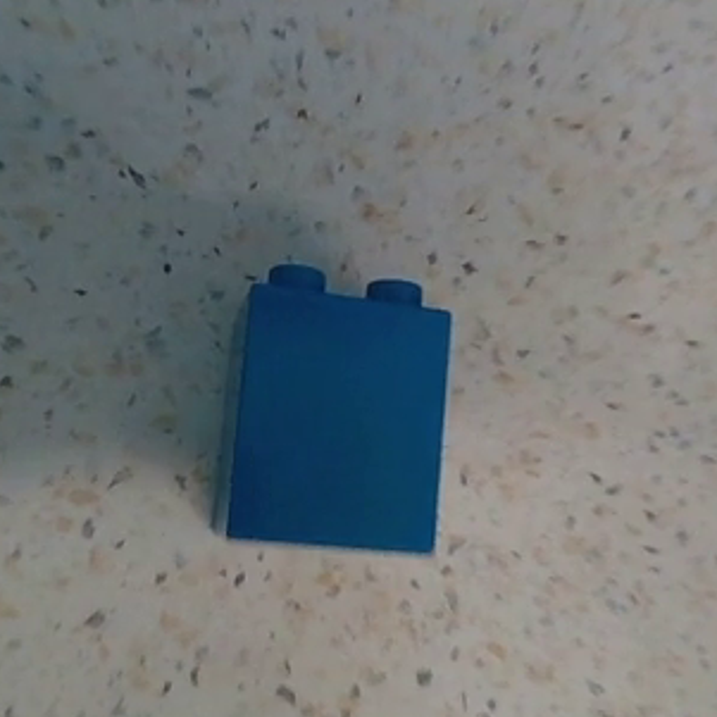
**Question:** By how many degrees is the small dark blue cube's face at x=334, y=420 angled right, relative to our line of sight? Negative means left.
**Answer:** 11

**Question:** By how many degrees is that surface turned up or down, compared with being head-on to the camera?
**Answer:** Up by 6°.

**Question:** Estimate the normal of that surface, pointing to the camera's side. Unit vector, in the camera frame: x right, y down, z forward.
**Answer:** (0.22, -0.16, -0.96)

